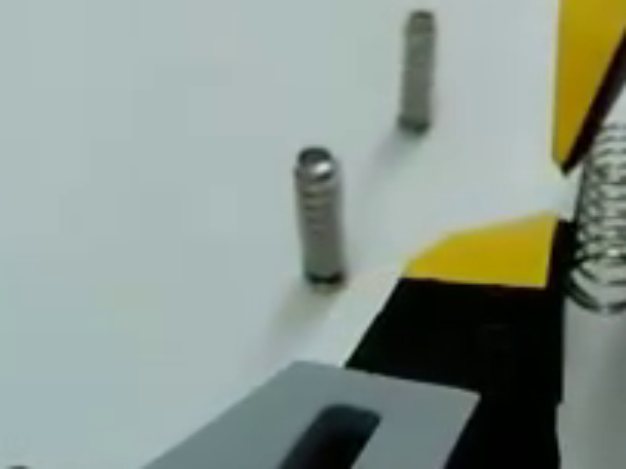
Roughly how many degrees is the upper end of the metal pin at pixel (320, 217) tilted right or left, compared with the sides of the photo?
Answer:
left by 4 degrees
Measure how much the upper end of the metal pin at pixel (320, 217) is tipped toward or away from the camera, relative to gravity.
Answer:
away by 1 degree
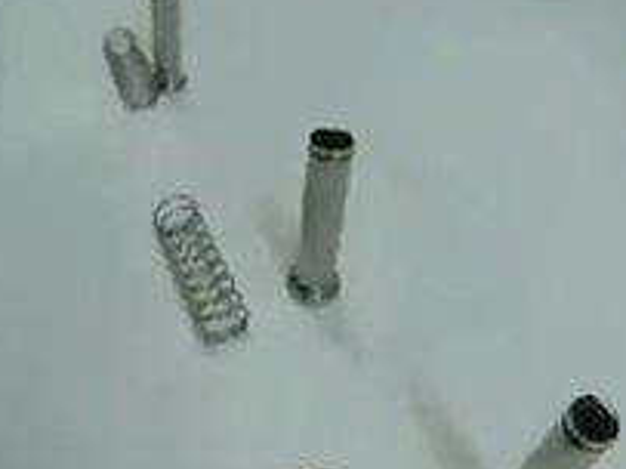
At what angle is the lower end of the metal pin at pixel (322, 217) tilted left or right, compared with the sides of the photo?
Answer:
left by 8 degrees
